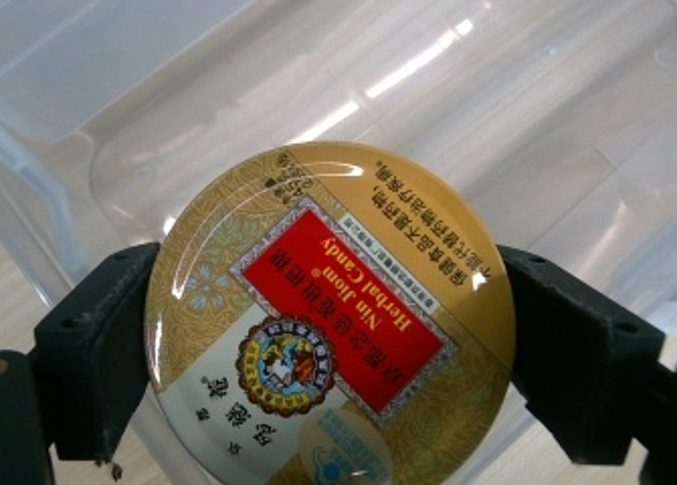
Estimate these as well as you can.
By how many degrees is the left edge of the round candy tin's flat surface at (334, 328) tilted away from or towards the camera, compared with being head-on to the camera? 7° towards.
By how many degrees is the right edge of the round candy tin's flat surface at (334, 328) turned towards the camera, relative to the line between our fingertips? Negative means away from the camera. -1
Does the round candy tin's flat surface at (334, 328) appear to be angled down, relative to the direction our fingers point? No.
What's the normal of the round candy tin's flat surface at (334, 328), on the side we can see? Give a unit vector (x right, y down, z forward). x=0.13, y=-0.08, z=-0.99
